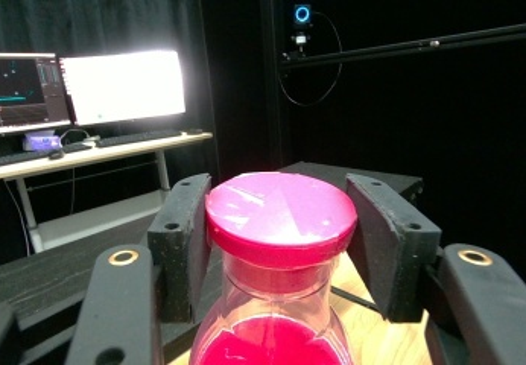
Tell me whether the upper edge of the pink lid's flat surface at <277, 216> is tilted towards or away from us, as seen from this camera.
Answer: Away.
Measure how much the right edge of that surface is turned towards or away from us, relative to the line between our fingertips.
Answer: 0 degrees.
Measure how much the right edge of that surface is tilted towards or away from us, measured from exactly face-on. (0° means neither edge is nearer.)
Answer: 5 degrees away.
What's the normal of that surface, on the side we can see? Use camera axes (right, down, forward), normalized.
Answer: x=0.02, y=-0.92, z=-0.39
